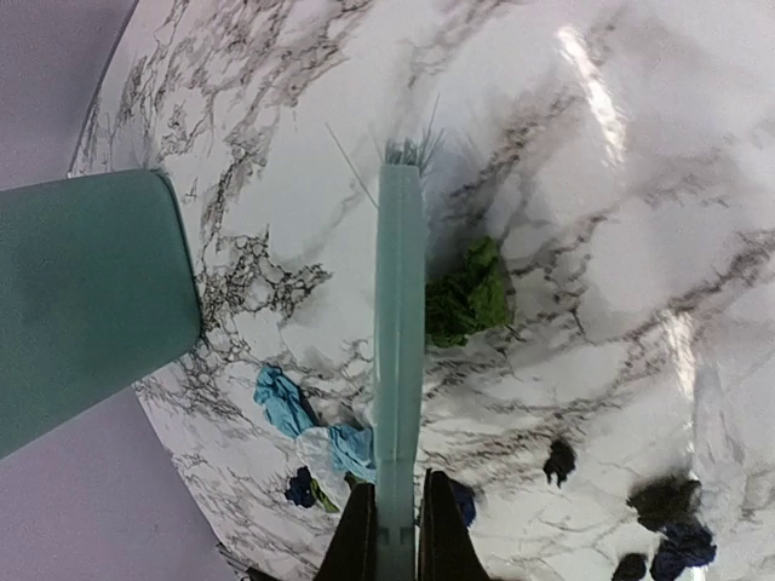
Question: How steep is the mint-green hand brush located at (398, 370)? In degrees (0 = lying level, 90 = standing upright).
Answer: 32 degrees

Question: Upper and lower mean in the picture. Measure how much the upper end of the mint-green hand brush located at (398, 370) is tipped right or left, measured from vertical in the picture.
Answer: Right by 1 degree

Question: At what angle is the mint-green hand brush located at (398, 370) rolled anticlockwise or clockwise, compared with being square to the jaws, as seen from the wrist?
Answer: Clockwise by 3 degrees

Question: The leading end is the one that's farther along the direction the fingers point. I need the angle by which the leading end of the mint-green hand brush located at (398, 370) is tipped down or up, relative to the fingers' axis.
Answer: Up by 47 degrees

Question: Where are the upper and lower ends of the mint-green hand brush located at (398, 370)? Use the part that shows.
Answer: (402, 159) and (391, 580)

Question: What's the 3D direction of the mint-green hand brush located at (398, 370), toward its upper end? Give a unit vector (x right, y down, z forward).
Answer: [0.03, -0.96, 0.28]

